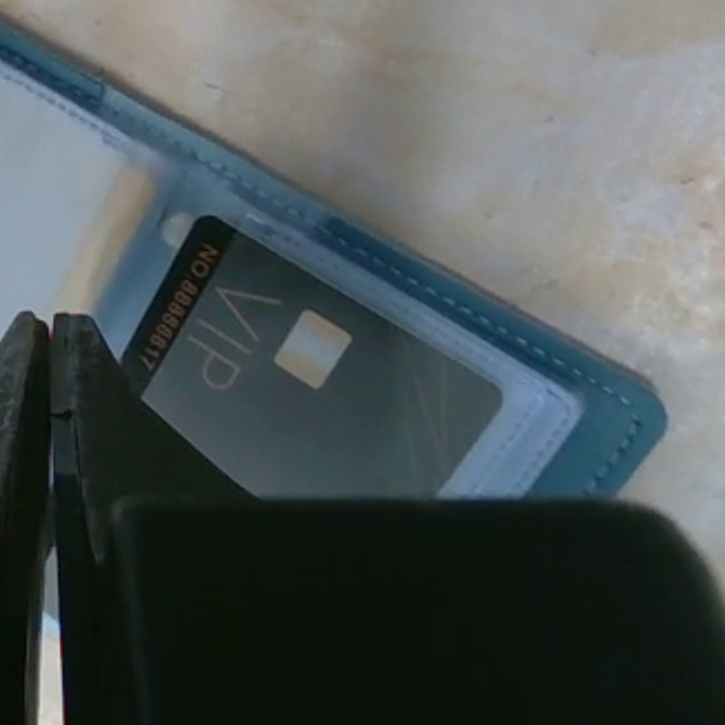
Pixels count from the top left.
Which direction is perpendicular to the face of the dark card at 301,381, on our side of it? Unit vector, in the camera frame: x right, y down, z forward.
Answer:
[-0.13, 0.37, -0.92]
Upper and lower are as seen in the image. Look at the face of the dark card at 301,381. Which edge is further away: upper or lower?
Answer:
the lower edge
